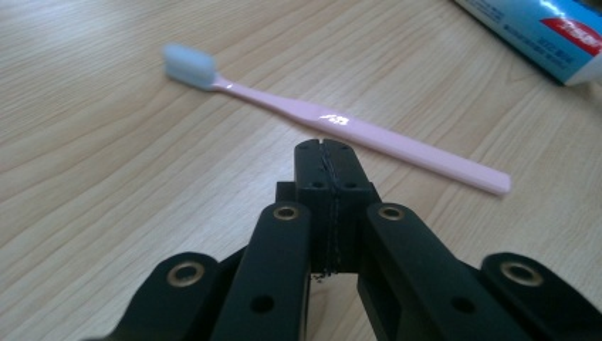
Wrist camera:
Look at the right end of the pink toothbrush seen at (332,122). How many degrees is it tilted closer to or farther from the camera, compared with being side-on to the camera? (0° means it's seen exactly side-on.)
farther from the camera by 4°
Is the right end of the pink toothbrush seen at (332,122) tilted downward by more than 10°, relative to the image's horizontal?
yes
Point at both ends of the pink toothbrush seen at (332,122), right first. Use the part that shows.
(511,188) and (161,61)
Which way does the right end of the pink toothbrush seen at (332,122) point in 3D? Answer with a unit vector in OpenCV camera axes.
[0.94, 0.34, 0.00]
